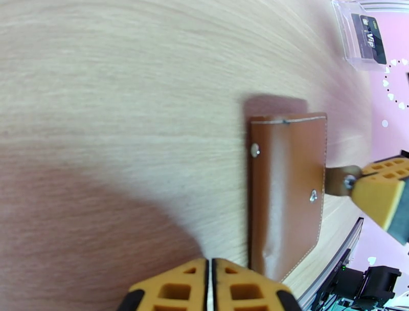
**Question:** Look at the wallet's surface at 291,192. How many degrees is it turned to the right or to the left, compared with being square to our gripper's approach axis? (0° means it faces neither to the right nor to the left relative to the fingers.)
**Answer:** To the right by 39°

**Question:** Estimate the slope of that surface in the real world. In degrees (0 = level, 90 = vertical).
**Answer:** 2°

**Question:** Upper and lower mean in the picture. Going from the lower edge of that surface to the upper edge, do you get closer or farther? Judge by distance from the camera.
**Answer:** Closer

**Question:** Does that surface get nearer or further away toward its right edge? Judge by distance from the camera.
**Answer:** Further away

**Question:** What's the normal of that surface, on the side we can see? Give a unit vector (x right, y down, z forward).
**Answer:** [0.60, 0.10, -0.79]

